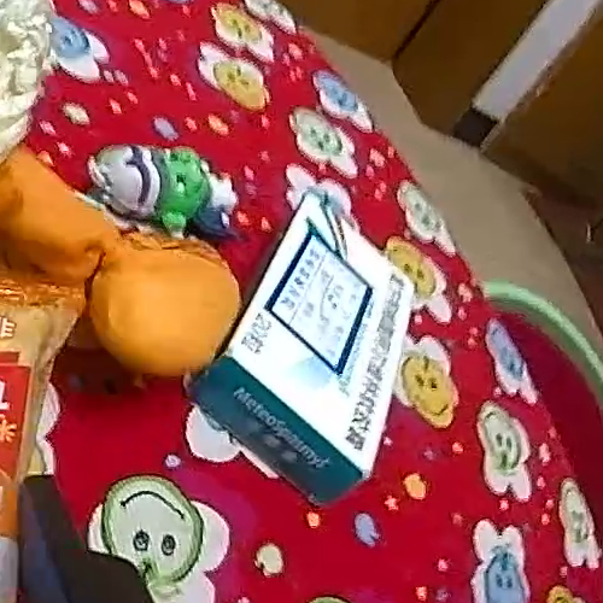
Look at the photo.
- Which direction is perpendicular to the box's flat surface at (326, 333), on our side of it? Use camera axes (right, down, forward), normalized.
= (0.61, -0.57, -0.54)
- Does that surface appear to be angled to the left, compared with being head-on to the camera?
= no
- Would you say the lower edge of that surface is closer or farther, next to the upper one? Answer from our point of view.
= closer
